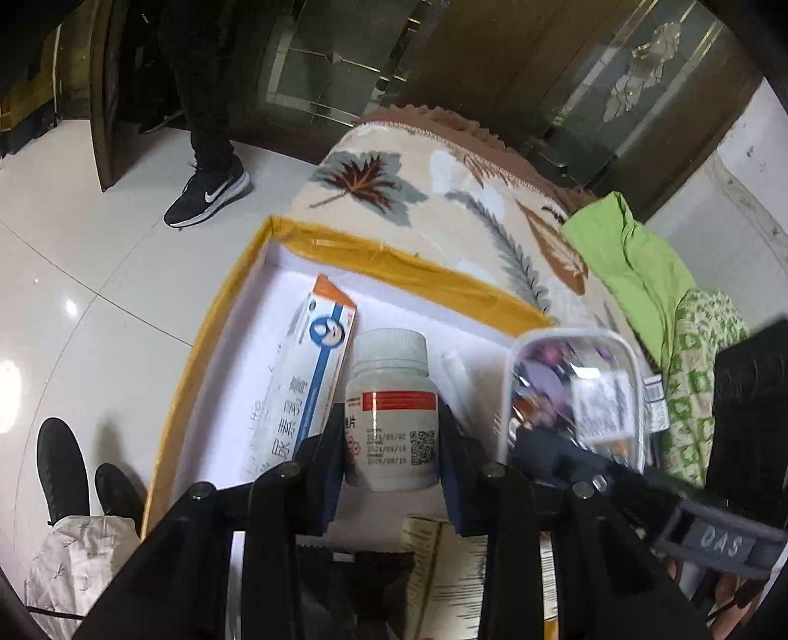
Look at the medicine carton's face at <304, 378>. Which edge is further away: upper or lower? the upper edge
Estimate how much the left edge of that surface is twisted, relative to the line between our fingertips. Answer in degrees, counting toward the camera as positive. 22
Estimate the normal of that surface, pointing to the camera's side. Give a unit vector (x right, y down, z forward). [0.39, -0.45, -0.80]
